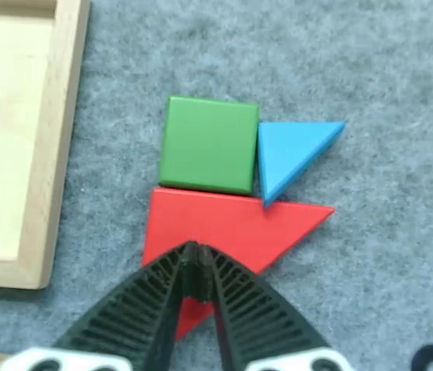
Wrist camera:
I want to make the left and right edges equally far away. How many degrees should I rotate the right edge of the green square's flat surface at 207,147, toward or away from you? turn it 1° away from me
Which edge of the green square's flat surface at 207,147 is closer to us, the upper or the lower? lower
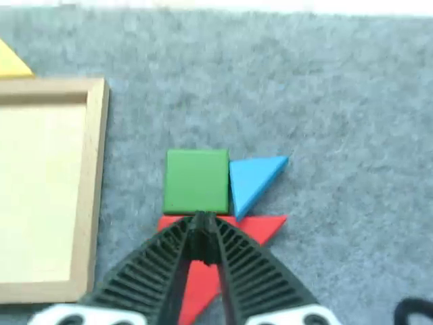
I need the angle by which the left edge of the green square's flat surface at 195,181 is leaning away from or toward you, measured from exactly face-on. 6° away
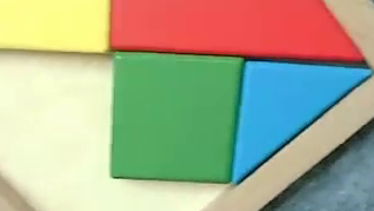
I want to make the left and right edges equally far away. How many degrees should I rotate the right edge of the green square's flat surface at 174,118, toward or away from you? turn it 5° away from me
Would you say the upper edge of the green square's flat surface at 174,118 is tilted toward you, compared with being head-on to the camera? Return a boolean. true
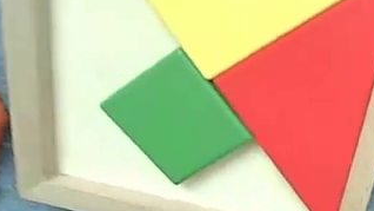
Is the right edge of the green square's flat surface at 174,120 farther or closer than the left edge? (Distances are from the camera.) closer
